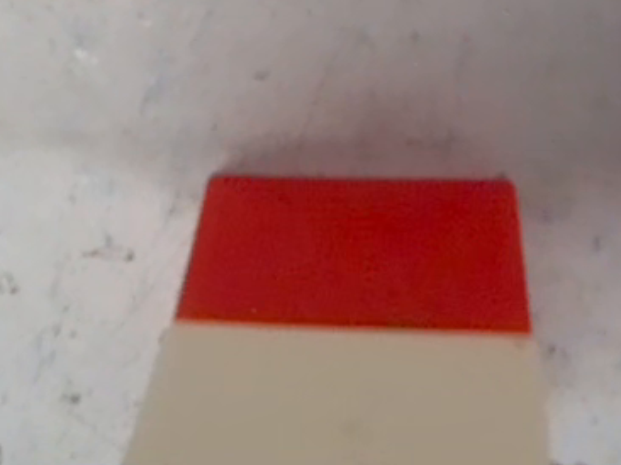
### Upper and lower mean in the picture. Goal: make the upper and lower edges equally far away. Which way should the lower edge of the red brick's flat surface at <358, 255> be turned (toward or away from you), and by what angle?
Turn it 55° away from me.

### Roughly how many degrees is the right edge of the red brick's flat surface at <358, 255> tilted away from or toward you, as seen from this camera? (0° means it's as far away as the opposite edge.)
1° toward.

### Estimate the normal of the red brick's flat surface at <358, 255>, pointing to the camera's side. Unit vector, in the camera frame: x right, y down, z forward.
x=-0.03, y=-0.83, z=-0.55

